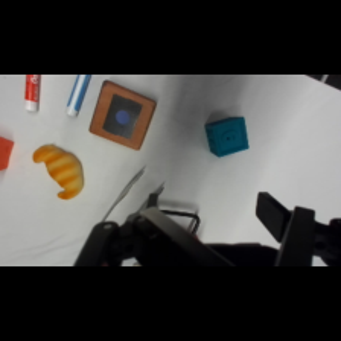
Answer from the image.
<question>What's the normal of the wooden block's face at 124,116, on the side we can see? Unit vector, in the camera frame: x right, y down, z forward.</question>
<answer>x=0.07, y=0.27, z=-0.96</answer>
